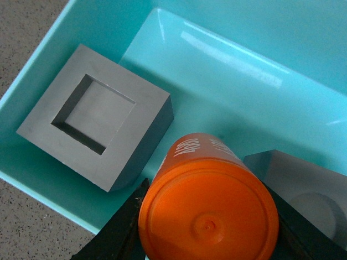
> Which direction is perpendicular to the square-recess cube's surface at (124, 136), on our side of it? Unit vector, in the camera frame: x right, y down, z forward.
[-0.04, -0.21, -0.98]
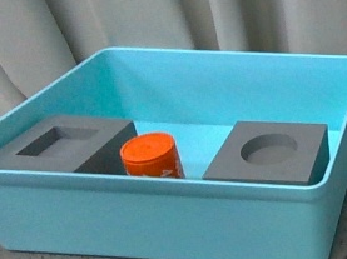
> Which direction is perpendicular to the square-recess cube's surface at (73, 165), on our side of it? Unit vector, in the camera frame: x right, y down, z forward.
[-0.22, -0.85, -0.48]
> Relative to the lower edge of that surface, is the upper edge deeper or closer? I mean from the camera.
Deeper.
